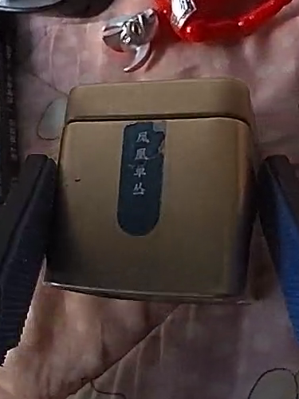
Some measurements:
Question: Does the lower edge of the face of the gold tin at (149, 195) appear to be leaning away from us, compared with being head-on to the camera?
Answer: no

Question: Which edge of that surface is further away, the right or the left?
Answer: left

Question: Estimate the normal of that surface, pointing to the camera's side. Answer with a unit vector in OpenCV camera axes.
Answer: [-0.25, -0.19, -0.95]

